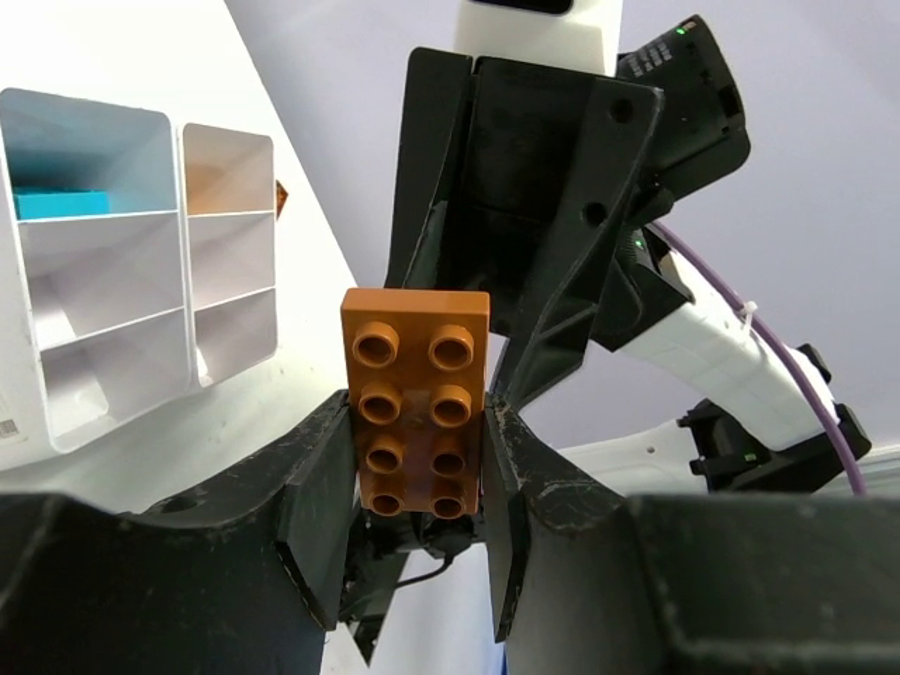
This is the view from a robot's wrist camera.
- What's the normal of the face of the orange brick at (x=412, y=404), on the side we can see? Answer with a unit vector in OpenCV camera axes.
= [-0.01, 0.54, -0.84]
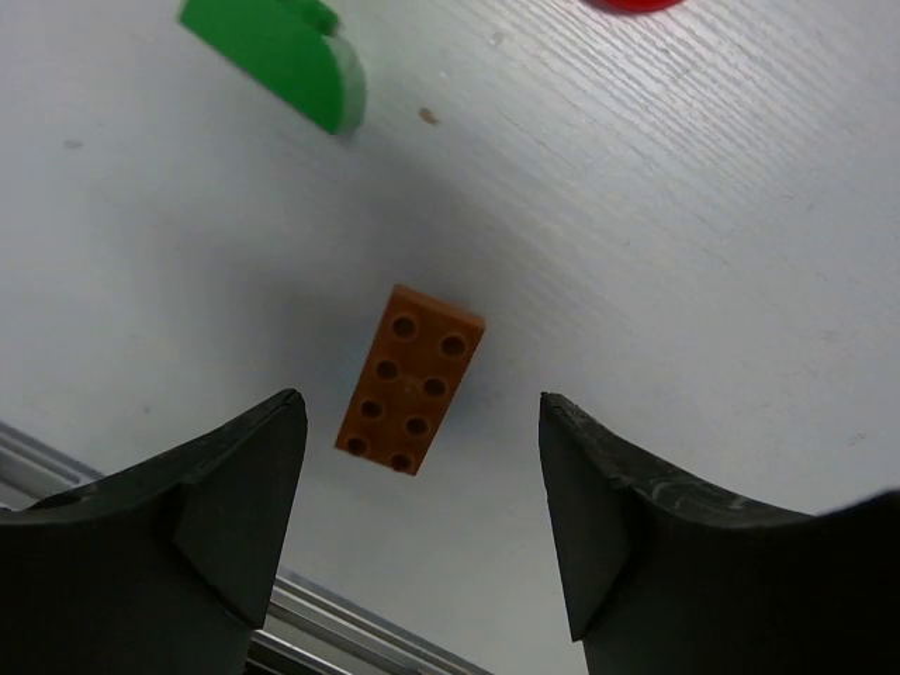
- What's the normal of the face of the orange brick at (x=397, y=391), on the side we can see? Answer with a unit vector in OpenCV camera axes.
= [-0.03, 0.40, -0.92]
